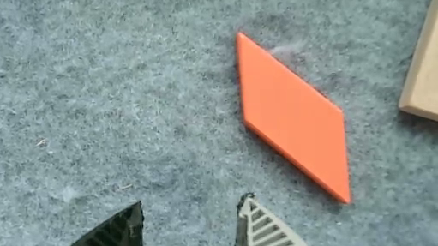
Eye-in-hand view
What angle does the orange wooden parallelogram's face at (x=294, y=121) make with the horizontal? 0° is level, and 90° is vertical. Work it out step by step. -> Normal (right, down, forward): (0.01, -0.11, -0.99)
Up: (0.02, -0.14, -0.99)
Result: 2 deg.
